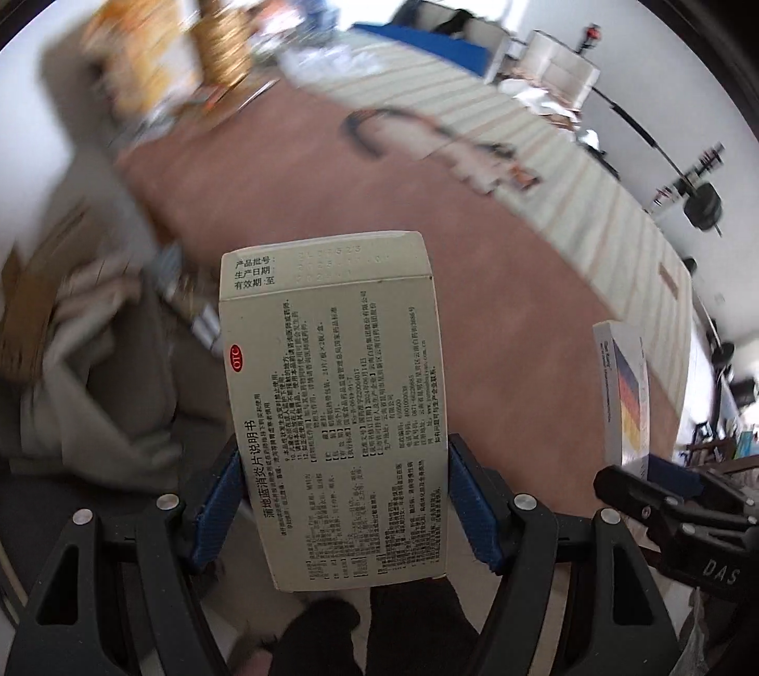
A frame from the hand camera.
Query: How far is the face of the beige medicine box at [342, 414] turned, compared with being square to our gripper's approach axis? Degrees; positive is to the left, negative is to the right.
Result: -1
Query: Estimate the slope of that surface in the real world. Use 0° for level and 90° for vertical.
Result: 18°.
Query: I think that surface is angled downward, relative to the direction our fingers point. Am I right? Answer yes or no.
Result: No.
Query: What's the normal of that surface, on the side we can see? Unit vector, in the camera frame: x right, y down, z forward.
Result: [0.13, -0.02, -0.99]
